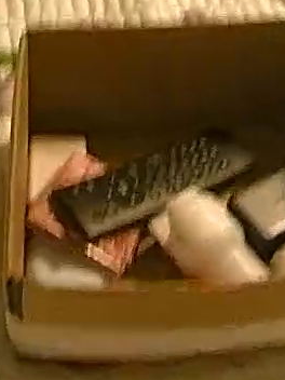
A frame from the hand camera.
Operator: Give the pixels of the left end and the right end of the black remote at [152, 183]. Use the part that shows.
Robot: [57, 222] and [244, 140]
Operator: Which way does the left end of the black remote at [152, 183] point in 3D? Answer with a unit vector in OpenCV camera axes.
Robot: [-0.75, 0.33, -0.57]
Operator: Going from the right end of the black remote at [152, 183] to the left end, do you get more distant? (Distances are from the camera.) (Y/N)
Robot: N
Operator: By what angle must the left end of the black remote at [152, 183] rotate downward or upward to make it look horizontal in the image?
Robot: turn it 24° up
